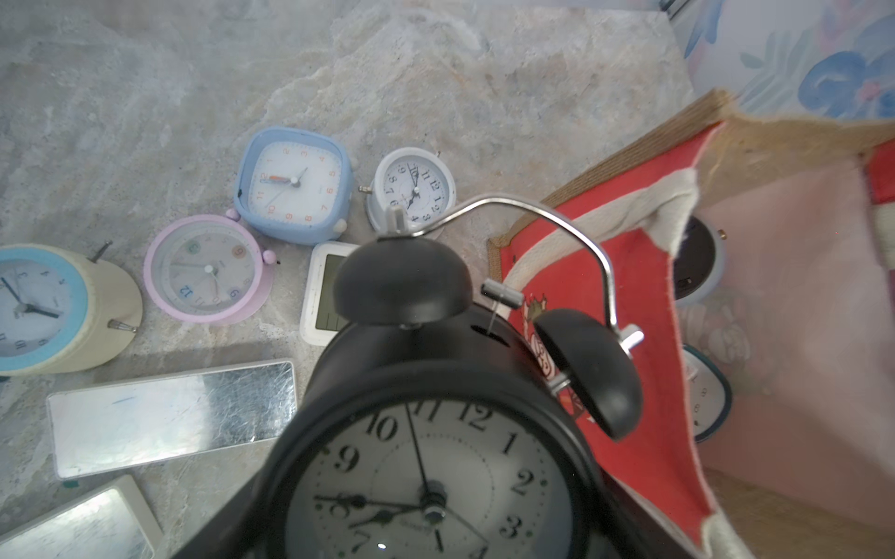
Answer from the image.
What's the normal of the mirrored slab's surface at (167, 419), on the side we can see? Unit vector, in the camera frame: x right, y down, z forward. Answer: (0.30, -0.04, -0.95)
